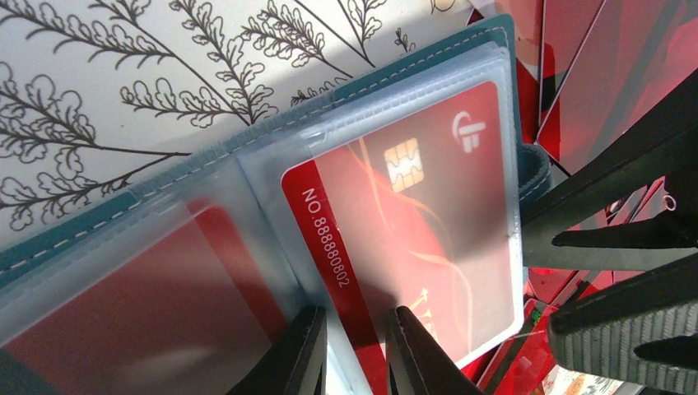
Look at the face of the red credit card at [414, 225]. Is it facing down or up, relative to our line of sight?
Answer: down
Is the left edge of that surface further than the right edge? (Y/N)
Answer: N
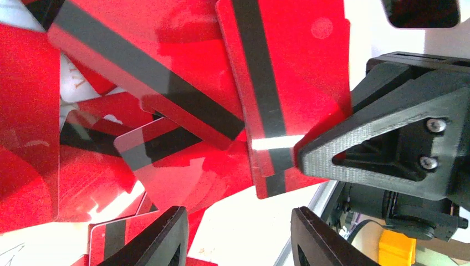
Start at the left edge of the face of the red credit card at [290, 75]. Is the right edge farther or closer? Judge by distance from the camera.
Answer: farther
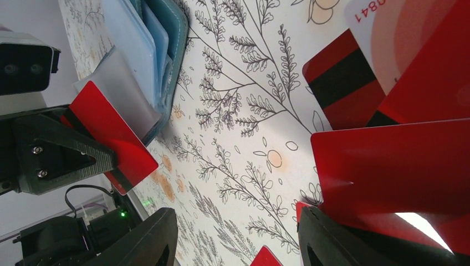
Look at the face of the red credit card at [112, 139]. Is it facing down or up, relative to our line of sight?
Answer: down
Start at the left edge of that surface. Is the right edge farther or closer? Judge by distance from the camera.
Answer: closer
